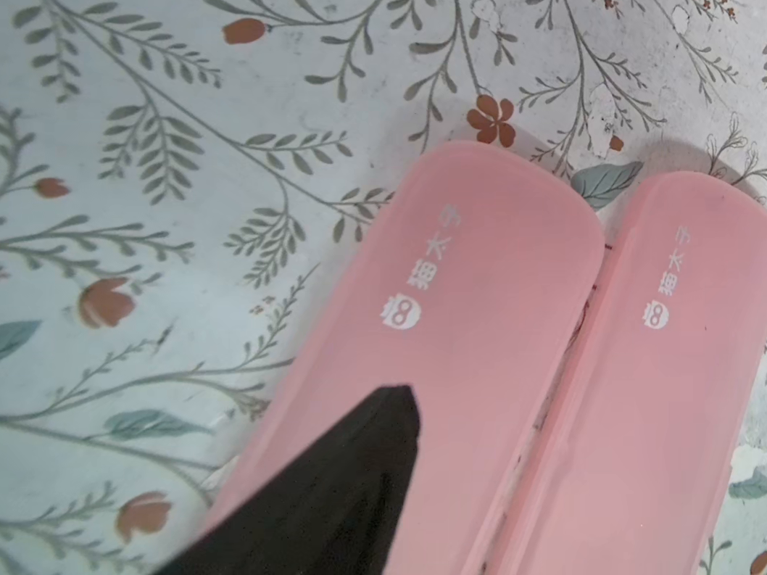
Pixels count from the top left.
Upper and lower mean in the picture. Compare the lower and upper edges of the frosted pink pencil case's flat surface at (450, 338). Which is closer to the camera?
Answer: Upper.
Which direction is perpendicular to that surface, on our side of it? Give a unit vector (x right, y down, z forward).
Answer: (0.00, 0.20, -0.98)
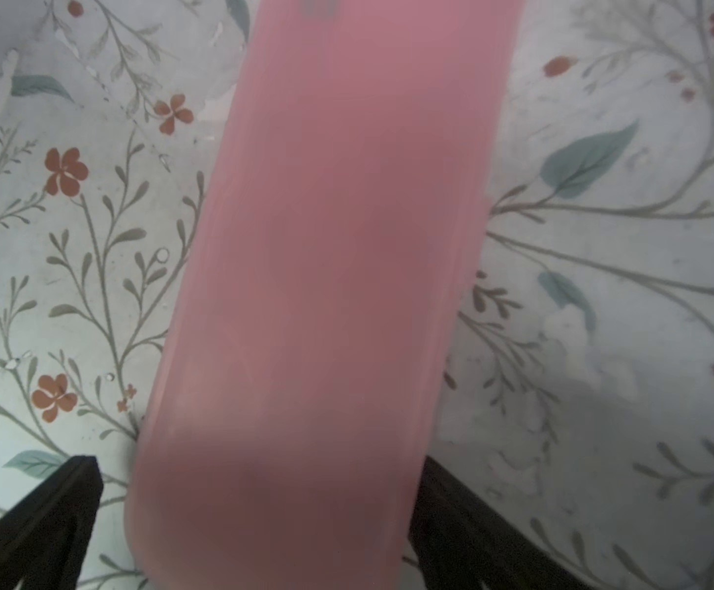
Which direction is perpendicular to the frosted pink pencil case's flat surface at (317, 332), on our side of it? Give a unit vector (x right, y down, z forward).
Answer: (0.18, -0.11, -0.98)
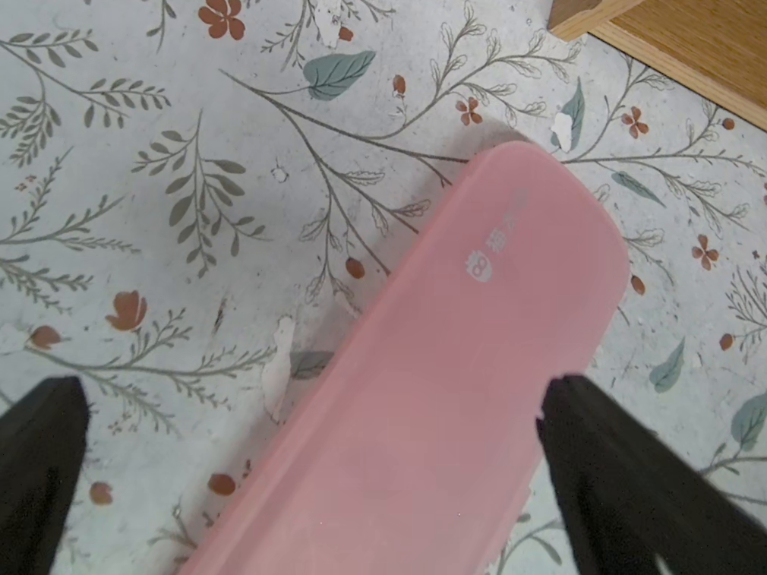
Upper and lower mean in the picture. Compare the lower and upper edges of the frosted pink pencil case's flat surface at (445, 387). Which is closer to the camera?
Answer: Upper.
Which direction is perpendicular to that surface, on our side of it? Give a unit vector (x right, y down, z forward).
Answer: (0.37, 0.14, -0.92)
